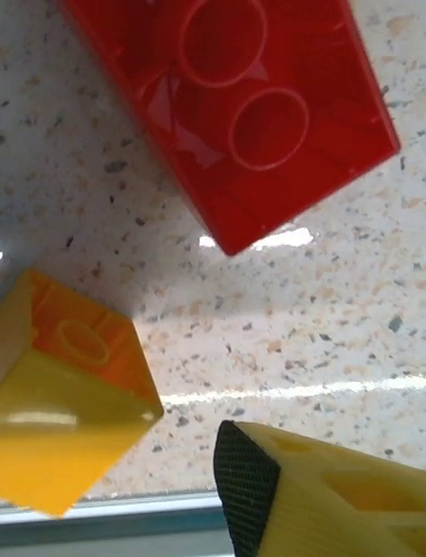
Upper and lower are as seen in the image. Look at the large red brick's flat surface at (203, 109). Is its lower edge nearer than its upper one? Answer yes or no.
no

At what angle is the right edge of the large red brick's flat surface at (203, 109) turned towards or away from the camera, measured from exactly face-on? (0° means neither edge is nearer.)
away by 20 degrees

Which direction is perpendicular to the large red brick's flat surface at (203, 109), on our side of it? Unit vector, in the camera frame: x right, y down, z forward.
x=0.35, y=0.48, z=-0.81

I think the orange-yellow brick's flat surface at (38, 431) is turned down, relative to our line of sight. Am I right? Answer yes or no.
yes

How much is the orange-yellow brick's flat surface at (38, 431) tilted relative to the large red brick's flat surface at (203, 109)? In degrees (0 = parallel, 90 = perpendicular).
1 degree

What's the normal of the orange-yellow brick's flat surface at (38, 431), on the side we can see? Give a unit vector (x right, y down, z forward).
x=0.35, y=0.47, z=-0.81

